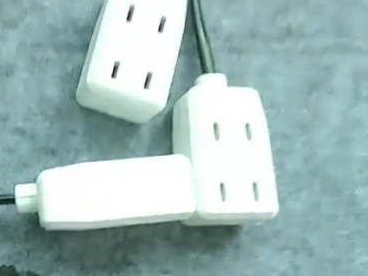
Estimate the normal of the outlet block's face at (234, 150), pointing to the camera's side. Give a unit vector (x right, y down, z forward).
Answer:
[0.37, -0.39, -0.85]
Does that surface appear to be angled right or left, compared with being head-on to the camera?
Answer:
Right
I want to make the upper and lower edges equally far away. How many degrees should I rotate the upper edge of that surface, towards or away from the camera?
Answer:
Turn it towards the camera by 24°
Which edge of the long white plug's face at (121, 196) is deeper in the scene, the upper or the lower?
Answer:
Upper
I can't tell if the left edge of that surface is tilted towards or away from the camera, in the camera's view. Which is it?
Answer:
Towards
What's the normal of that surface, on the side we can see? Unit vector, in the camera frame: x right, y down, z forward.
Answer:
[0.34, -0.27, -0.90]
